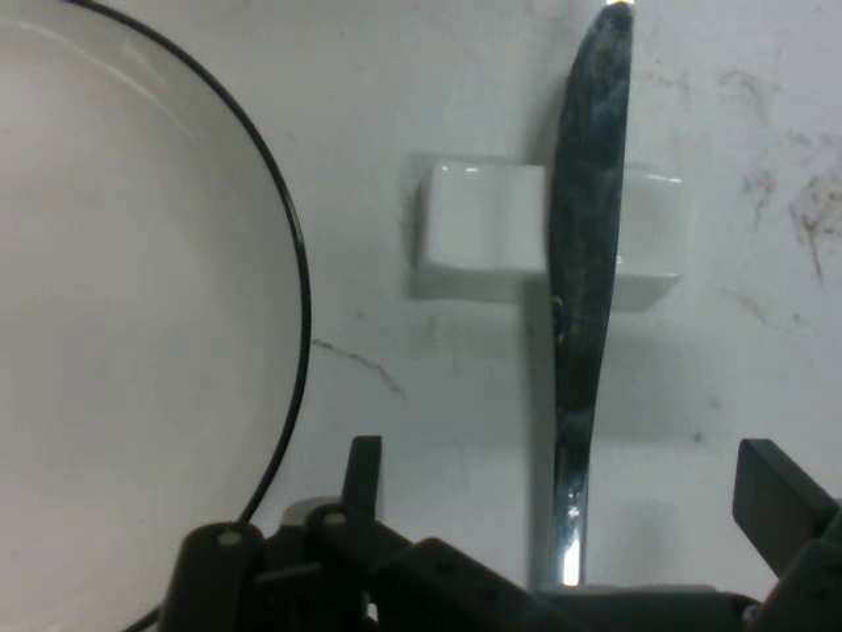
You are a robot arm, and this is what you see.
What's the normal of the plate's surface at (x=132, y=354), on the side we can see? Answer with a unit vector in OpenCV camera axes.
[0.01, -0.10, -1.00]
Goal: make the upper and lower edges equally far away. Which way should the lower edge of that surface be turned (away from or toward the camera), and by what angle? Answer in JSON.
{"turn": "away", "degrees": 3}
